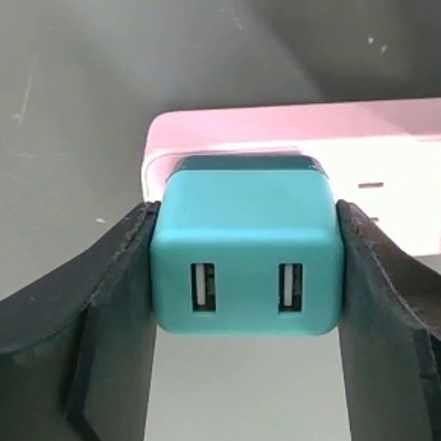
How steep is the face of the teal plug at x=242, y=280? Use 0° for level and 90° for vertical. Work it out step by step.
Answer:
Normal (right, down, forward): x=-0.07, y=0.40, z=-0.91
Up: x=0.05, y=0.31, z=-0.95
Result: 9°
